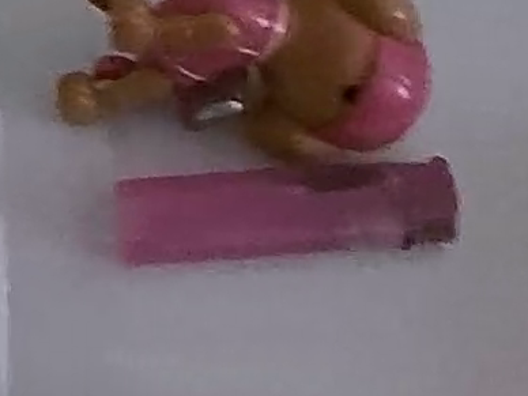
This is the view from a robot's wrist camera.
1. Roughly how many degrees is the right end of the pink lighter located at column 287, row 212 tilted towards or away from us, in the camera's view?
14° away from us.
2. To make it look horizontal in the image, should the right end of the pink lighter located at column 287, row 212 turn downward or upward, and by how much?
Turn it 4° downward.
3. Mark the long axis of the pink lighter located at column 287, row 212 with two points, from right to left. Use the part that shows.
column 457, row 200 and column 115, row 224
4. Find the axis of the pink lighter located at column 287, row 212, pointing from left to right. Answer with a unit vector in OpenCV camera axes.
x=0.98, y=-0.07, z=0.21
